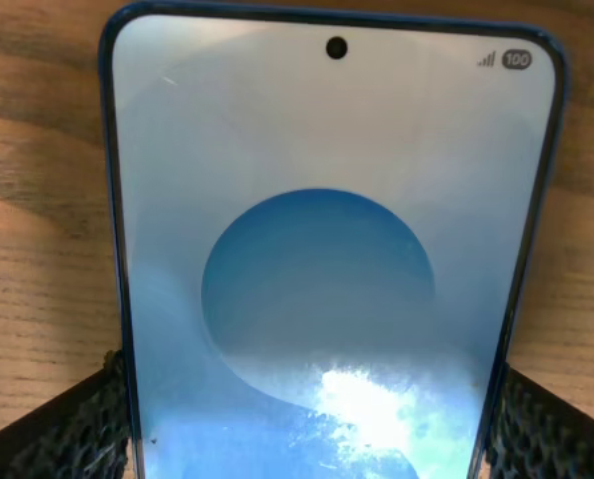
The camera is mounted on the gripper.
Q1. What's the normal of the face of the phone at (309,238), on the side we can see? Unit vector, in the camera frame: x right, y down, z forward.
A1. (0.00, 0.29, -0.96)

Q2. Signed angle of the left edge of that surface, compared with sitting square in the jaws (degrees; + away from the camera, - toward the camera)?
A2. -2

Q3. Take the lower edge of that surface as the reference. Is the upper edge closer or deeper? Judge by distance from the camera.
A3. closer

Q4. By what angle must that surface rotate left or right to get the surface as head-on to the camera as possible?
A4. turn it 2° left

